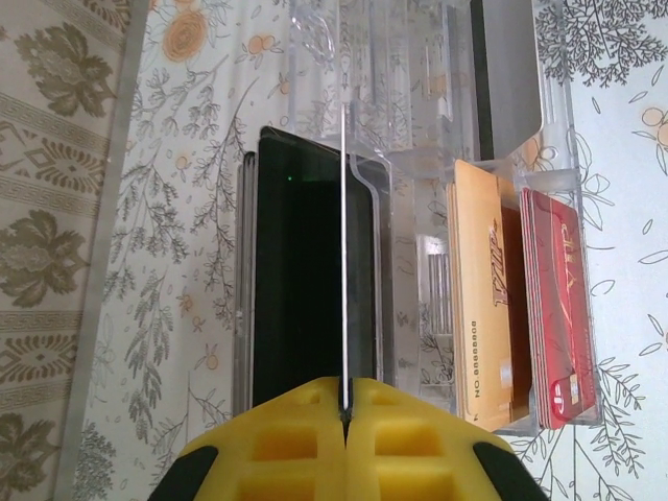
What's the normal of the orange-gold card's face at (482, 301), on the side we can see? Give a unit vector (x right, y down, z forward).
[0.63, -0.11, -0.77]
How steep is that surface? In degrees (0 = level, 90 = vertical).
61 degrees
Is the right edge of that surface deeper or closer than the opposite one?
deeper
